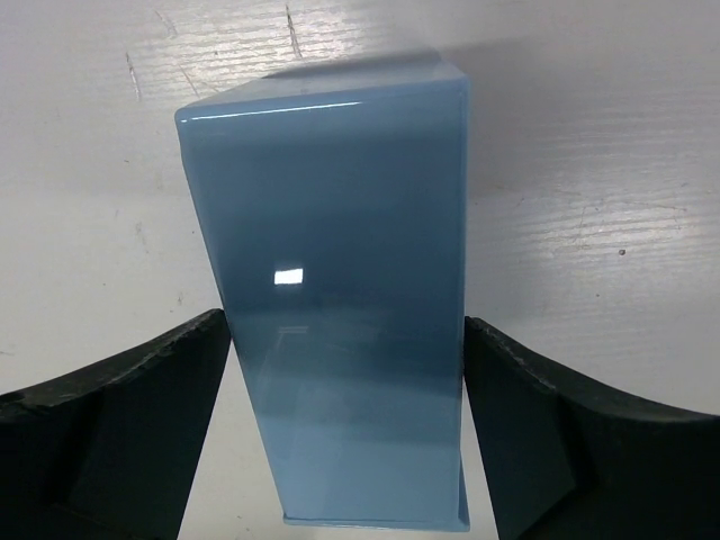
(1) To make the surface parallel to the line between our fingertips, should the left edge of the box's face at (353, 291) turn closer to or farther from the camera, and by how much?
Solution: turn it 4 degrees closer to the camera
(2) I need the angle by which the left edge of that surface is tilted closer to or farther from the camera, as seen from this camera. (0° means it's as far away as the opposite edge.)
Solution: 6 degrees farther
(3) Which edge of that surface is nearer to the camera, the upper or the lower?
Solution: upper
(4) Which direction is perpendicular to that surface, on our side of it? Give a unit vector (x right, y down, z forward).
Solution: [-0.07, 0.46, -0.88]
